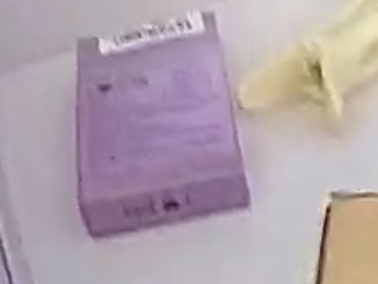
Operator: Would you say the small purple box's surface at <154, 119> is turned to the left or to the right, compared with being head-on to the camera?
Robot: To the left.
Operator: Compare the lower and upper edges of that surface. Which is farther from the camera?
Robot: The upper edge.
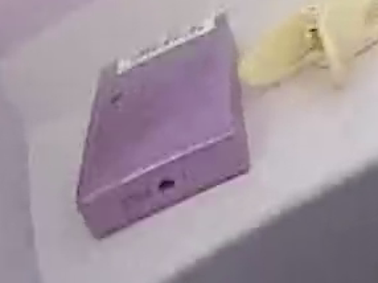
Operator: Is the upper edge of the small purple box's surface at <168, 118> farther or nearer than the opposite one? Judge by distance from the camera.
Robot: Farther.
